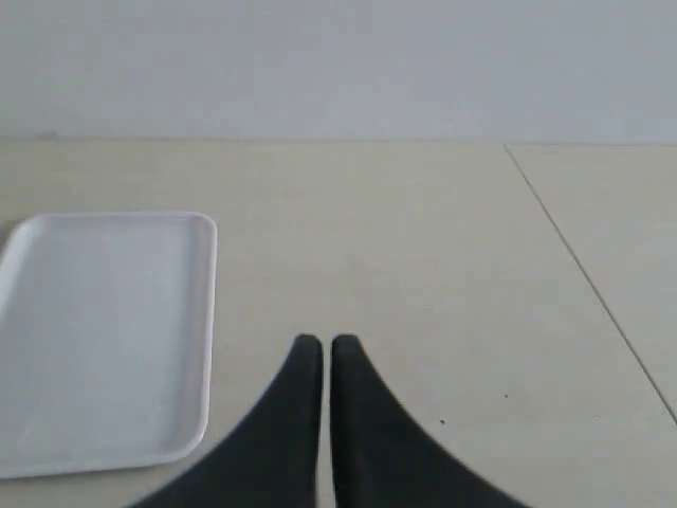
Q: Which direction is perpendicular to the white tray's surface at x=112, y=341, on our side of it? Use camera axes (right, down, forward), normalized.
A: (0.09, -0.69, -0.72)
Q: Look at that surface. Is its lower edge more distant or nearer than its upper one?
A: nearer
